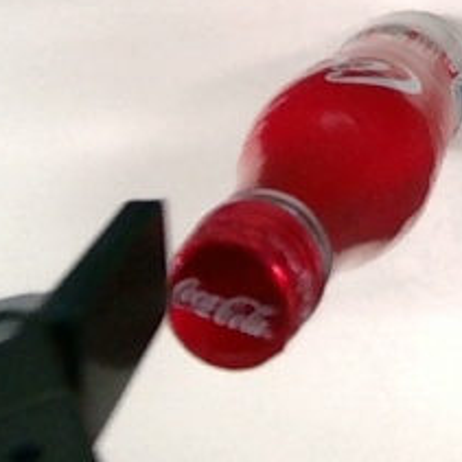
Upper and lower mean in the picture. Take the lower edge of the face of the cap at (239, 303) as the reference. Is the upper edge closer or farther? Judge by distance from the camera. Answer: Closer.
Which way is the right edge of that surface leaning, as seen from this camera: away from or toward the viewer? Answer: Toward.
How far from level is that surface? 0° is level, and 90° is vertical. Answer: 18 degrees.
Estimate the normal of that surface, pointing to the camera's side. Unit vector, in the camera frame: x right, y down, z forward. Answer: [-0.18, 0.09, -0.98]
